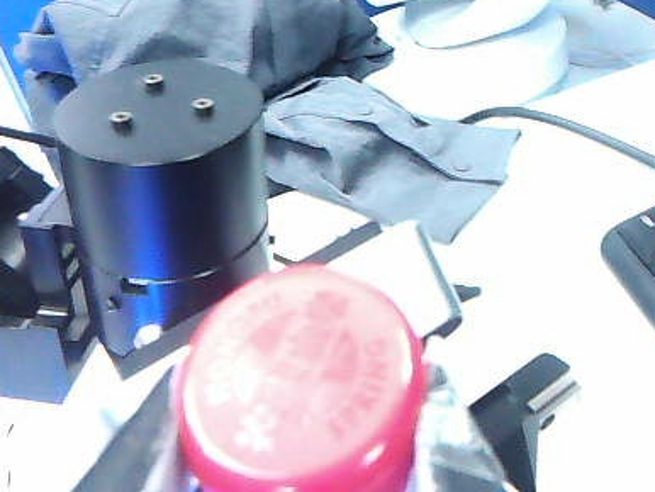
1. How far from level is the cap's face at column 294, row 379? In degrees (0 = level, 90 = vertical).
11 degrees
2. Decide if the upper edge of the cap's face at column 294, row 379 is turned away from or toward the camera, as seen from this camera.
away
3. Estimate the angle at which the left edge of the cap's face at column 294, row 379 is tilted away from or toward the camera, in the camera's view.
away by 5 degrees
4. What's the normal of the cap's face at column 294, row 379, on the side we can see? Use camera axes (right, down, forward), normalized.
x=-0.05, y=-0.65, z=-0.76
